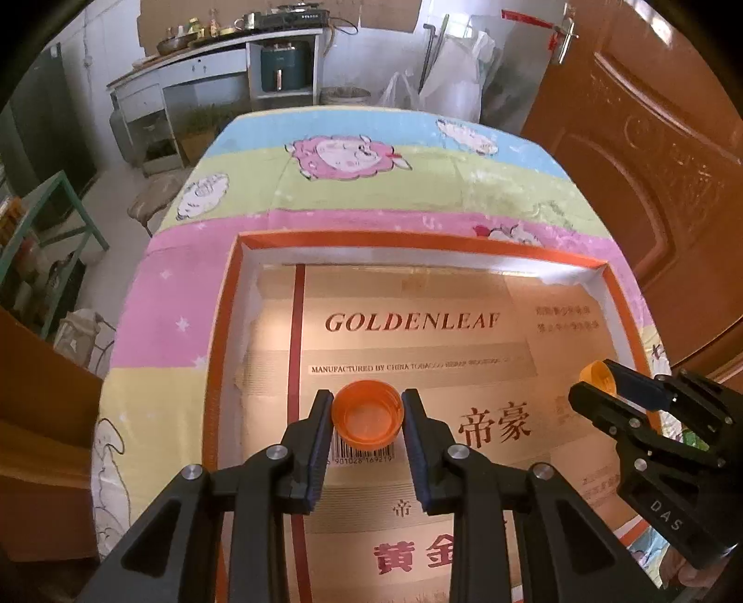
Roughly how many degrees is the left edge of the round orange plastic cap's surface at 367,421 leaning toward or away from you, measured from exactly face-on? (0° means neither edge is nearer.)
Toward by 1°.
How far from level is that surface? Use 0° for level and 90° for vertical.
12°.
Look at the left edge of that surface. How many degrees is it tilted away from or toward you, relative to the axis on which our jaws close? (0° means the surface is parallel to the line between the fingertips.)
0°.
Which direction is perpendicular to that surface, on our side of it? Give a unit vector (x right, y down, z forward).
x=0.02, y=-0.37, z=-0.93
